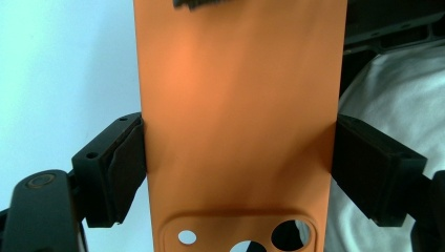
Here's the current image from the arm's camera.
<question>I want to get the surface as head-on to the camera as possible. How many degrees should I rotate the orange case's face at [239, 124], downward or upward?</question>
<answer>turn it up by 12°</answer>
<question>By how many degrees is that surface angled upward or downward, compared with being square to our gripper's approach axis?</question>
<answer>up by 5°</answer>
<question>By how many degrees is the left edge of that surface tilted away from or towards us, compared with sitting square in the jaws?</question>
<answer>towards by 1°</answer>
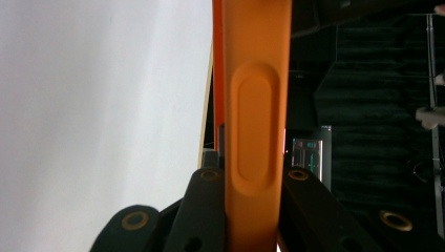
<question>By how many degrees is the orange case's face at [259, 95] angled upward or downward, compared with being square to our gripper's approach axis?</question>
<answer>down by 1°</answer>
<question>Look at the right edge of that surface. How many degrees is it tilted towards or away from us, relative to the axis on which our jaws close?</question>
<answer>towards by 1°</answer>
